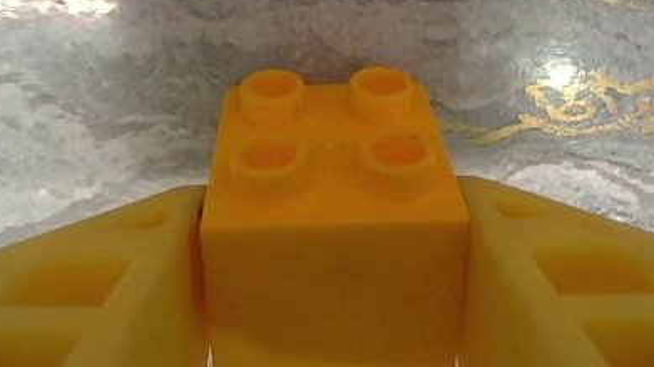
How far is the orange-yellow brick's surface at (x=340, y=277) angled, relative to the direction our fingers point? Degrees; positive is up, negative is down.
6
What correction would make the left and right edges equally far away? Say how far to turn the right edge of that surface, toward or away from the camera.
turn it 6° toward the camera
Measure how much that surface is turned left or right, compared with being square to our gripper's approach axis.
3° right
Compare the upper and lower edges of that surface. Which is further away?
the lower edge
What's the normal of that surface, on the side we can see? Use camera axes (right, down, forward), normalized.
[0.06, 0.61, -0.79]
